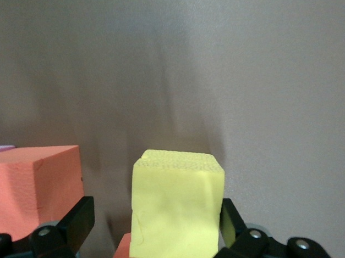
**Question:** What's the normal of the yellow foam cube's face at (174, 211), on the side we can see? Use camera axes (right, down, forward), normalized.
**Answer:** [0.01, 0.10, -1.00]

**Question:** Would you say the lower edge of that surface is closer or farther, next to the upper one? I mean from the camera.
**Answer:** Farther.

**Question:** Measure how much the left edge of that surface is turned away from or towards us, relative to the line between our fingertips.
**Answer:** 0 deg.

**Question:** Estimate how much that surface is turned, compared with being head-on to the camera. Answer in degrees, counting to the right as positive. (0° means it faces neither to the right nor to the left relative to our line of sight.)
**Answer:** 1

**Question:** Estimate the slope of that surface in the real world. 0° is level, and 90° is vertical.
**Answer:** 2 deg.

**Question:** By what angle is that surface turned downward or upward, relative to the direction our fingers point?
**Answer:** Down by 1 deg.

